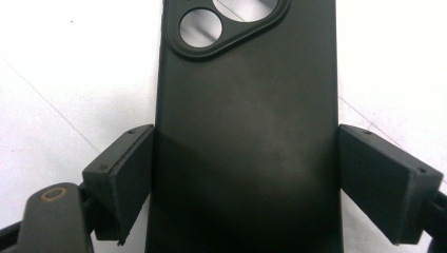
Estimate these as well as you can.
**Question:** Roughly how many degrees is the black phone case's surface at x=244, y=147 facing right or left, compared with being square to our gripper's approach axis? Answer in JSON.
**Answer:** {"direction": "left", "degrees": 1}

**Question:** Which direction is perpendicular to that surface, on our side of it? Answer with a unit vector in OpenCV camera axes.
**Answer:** x=-0.01, y=-0.10, z=-1.00

